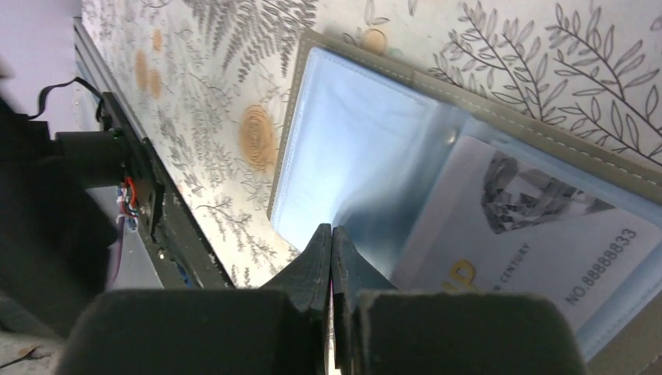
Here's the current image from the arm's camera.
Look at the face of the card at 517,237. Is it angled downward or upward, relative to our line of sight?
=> Downward.
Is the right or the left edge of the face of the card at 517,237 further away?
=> The left edge.
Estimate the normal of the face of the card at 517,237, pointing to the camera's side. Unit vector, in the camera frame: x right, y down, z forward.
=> (-0.69, 0.12, -0.71)
